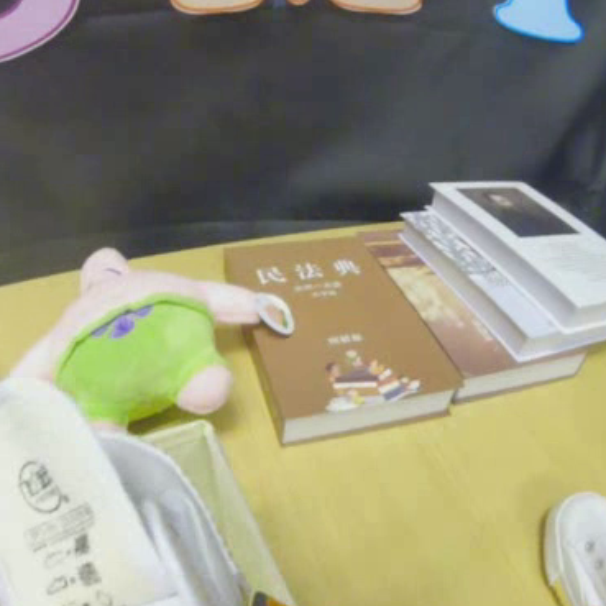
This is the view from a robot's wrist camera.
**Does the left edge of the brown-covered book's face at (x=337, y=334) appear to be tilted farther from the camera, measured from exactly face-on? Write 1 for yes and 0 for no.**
0

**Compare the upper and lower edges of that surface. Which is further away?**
the upper edge

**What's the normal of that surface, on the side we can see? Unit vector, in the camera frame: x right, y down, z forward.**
(0.08, -0.79, -0.61)

